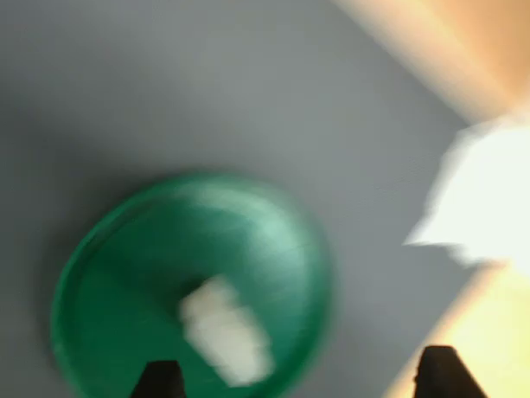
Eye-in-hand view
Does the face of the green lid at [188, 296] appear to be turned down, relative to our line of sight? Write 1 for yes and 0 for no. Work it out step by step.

Normal (right, down, forward): (0.23, 0.25, -0.94)
Result: 1

